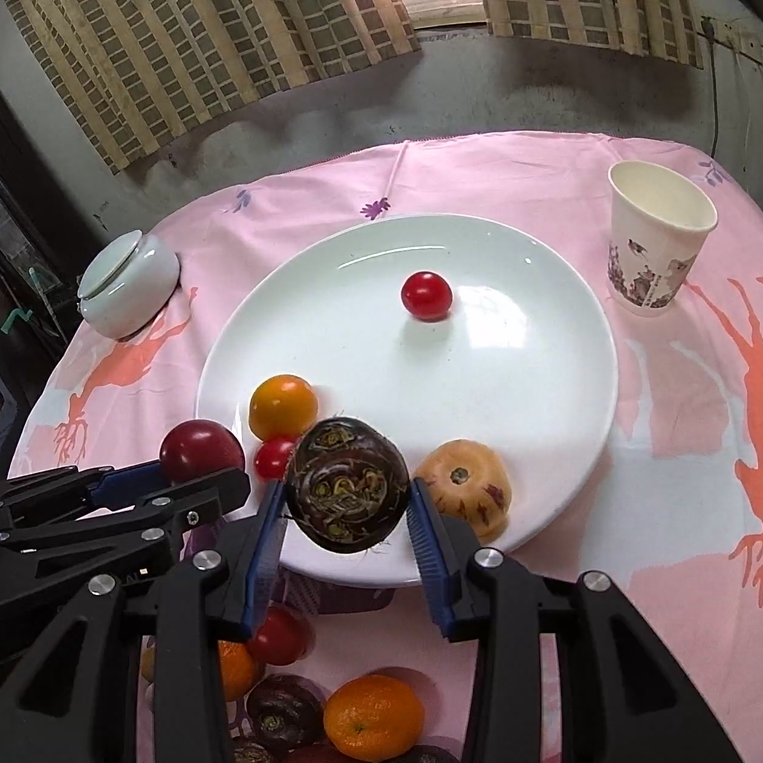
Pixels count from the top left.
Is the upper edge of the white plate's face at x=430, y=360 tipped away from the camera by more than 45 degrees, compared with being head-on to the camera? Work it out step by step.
Normal (right, down, forward): (-0.29, -0.50, -0.82)
Result: no
